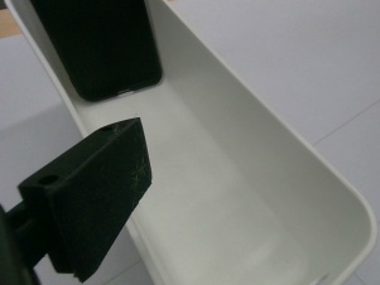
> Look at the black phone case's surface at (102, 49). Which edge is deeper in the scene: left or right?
The right edge.
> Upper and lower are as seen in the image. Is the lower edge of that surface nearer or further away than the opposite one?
Further away.
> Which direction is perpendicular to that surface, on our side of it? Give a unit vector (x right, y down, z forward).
[0.40, 0.56, -0.73]
